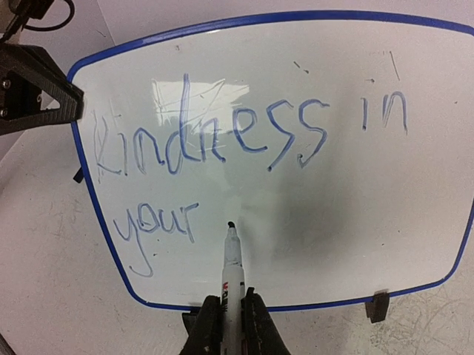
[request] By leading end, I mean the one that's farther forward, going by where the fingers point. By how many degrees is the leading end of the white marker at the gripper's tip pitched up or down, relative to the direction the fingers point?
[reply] down by 7 degrees
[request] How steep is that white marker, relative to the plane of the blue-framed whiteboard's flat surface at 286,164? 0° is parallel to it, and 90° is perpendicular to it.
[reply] 84 degrees
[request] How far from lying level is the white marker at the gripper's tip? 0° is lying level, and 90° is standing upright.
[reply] 33 degrees
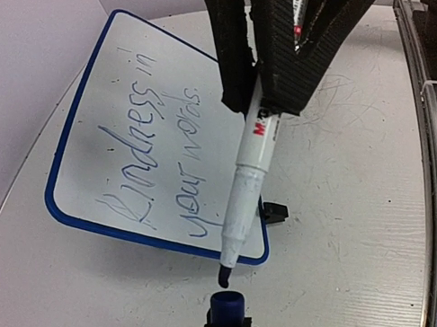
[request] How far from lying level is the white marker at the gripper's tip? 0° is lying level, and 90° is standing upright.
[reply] 26 degrees
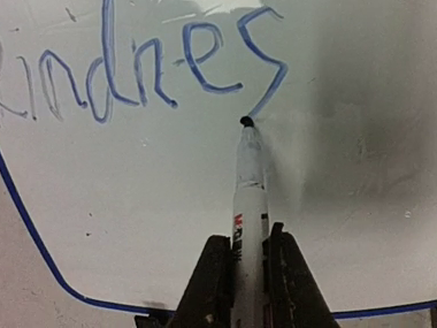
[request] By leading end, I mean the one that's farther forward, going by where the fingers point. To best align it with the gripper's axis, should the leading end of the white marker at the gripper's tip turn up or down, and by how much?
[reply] turn it up by 13 degrees
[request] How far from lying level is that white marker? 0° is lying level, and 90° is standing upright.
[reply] 37 degrees
